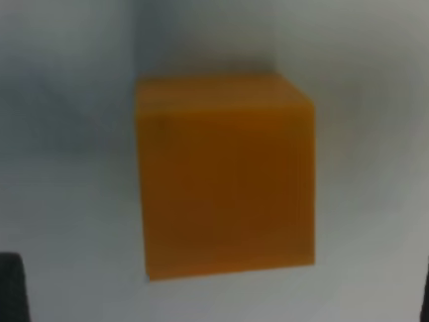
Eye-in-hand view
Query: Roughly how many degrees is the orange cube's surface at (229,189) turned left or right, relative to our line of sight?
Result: Right by 7°.
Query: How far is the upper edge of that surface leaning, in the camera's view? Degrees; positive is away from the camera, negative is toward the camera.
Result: -18
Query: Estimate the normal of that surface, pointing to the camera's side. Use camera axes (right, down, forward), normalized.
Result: [0.09, 0.27, -0.96]
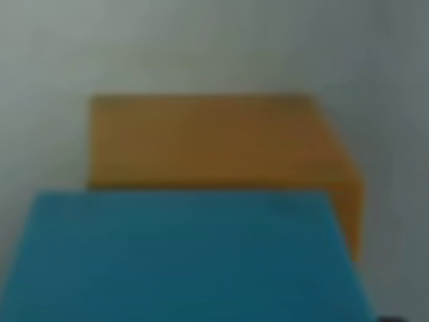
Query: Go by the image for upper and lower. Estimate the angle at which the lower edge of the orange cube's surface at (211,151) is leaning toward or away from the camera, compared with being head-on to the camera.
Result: Toward the camera by 66°.
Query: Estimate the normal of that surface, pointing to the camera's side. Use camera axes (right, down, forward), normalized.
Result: [0.06, -0.91, -0.41]
